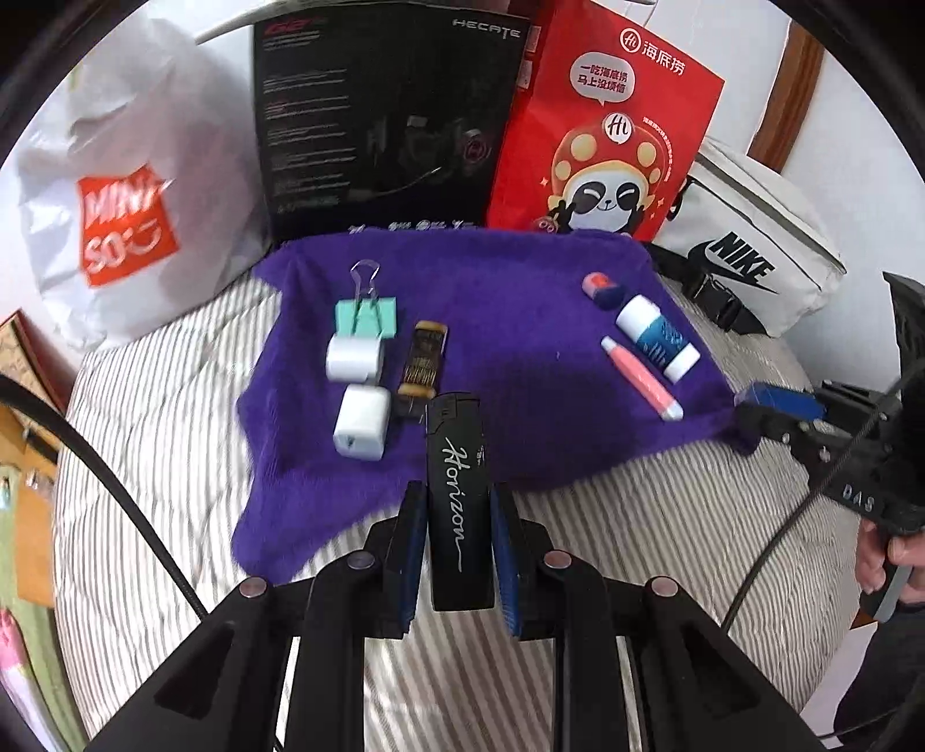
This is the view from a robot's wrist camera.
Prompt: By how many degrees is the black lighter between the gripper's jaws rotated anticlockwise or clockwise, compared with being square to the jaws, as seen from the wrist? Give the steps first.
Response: Ends: upper (455, 392); lower (464, 610)
Axis, lower to upper (right, down, forward): [-0.05, -0.89, 0.46]
Fingers: [-0.03, -0.20, 0.98]
Result: Anticlockwise by 3 deg.

